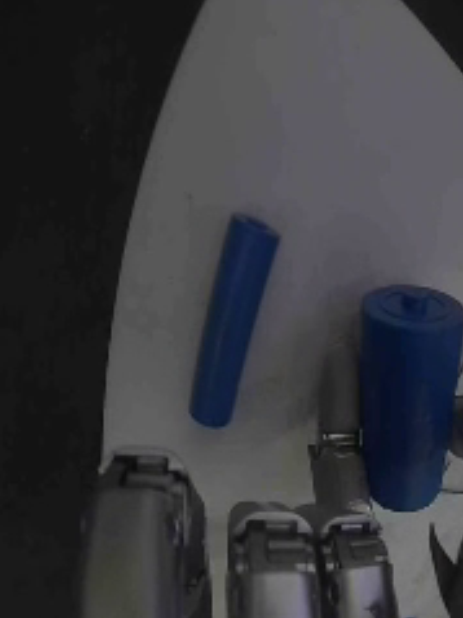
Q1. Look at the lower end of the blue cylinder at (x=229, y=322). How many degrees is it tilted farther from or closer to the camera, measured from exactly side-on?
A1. 18 degrees farther.

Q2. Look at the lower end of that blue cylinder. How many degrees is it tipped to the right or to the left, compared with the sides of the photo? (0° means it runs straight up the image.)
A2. 14 degrees left.

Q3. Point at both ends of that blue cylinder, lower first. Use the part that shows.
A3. (x=208, y=425) and (x=258, y=220)

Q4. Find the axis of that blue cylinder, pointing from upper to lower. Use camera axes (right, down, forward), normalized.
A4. [-0.28, 0.92, 0.27]

